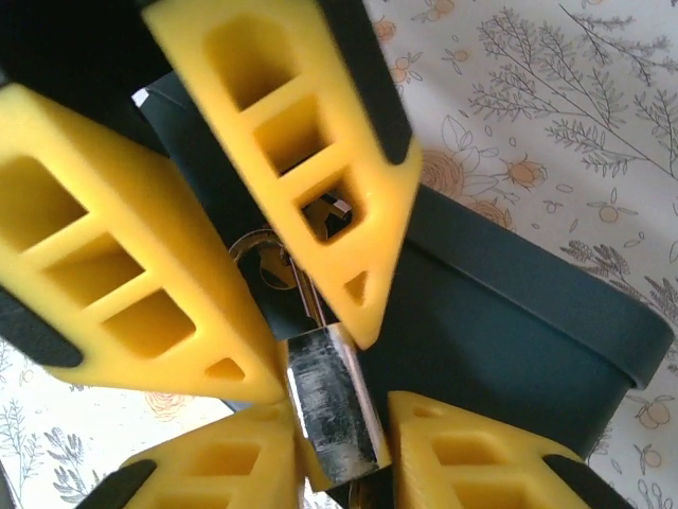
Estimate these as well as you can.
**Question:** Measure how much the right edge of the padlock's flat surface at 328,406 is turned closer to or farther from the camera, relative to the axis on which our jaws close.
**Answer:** 0 degrees

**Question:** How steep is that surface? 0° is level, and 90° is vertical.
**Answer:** 12 degrees

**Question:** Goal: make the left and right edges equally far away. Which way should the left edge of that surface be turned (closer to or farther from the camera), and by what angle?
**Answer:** Turn it 2 degrees closer to the camera

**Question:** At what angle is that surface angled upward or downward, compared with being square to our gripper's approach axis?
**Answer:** 37 degrees upward

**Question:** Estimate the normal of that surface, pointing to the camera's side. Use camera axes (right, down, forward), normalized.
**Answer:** [-0.01, -0.21, -0.98]

